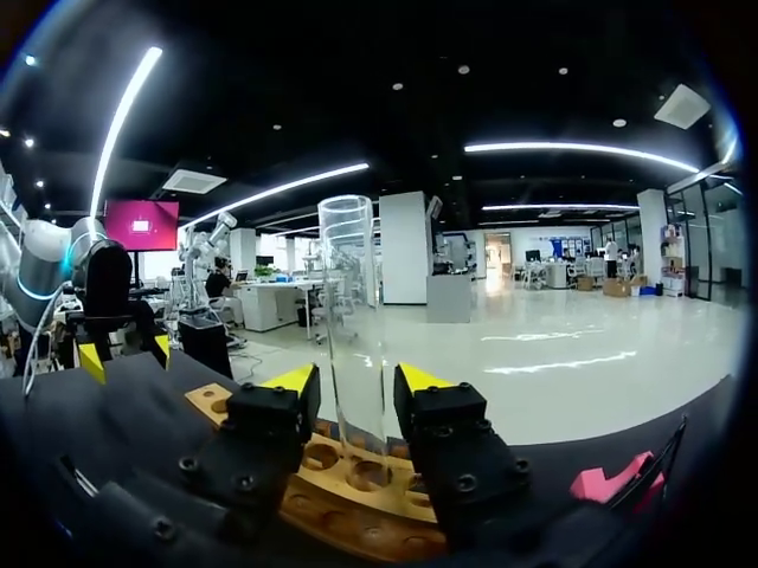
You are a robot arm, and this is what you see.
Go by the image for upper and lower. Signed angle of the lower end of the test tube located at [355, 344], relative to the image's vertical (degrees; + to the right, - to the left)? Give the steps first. Ends: lower [368, 490]; upper [346, 195]
Result: 4
